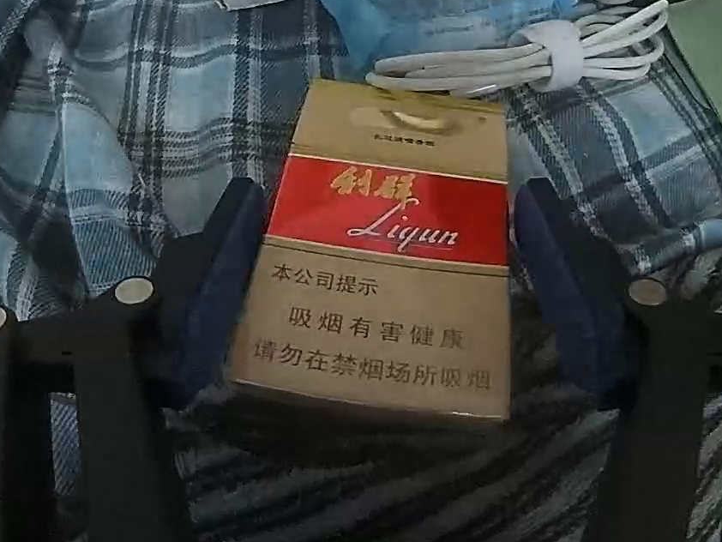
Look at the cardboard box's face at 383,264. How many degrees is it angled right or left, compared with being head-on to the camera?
5 degrees right.
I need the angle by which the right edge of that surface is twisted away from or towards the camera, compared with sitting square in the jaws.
4 degrees away from the camera.
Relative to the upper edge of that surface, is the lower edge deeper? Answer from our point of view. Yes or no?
No.
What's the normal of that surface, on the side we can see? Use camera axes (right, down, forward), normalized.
x=0.04, y=-0.43, z=-0.90
